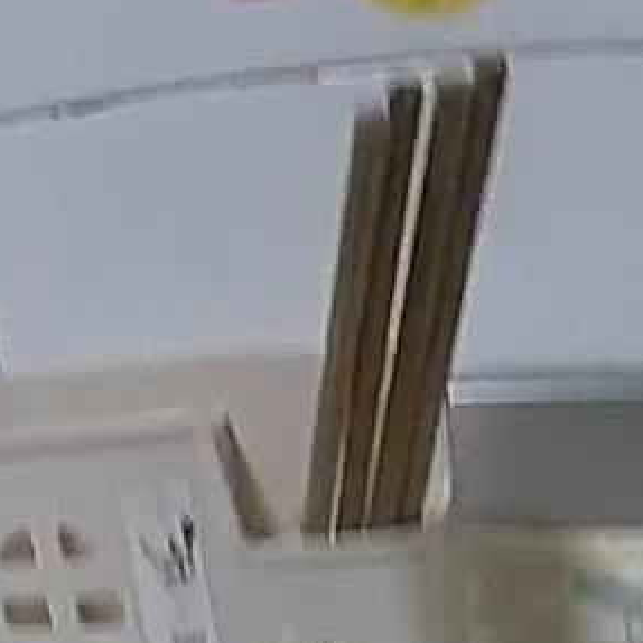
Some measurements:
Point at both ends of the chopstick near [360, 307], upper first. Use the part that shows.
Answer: [393, 80] and [328, 536]
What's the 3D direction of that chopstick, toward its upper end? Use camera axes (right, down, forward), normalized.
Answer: x=0.08, y=-0.73, z=-0.67
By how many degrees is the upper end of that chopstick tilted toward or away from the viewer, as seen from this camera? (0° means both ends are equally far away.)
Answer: 43° toward.
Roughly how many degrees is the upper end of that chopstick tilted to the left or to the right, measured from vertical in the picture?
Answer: 8° right.
